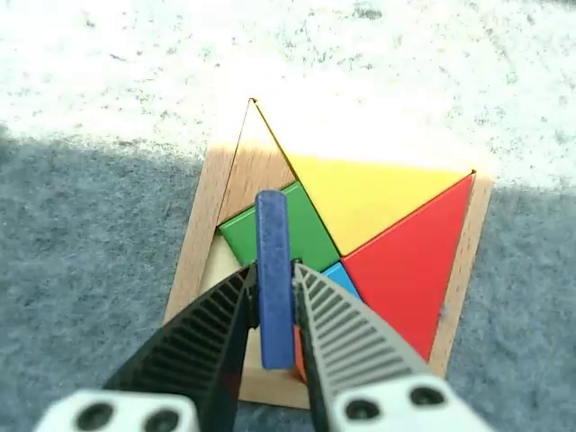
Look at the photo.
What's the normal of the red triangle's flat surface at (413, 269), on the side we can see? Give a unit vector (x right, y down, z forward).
x=0.24, y=0.04, z=-0.97
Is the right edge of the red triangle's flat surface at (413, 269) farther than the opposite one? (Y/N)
Y
